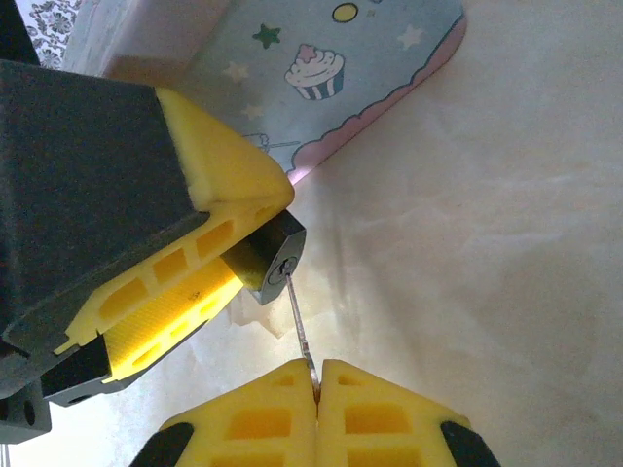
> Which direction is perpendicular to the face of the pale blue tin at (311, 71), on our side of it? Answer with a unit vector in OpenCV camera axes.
(0.26, 0.88, -0.40)
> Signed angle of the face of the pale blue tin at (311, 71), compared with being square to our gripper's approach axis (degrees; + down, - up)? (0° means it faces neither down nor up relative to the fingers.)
40
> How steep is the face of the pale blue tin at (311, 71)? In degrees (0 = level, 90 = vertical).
82°
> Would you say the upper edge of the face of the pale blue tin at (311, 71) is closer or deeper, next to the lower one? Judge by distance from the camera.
Closer
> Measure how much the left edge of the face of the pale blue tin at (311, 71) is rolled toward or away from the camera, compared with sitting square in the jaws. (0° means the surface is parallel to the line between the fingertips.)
15° toward
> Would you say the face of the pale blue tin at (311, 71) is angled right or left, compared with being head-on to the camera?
Right
